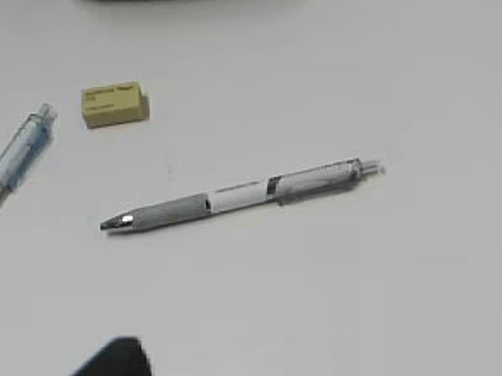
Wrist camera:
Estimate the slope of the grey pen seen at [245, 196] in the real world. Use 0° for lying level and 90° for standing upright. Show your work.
Ends: left [101, 228]; right [383, 166]
Axis, right to left (right, down, forward): (-0.98, 0.22, -0.03)
Up: (-0.12, -0.64, -0.76)
Result: 0°.
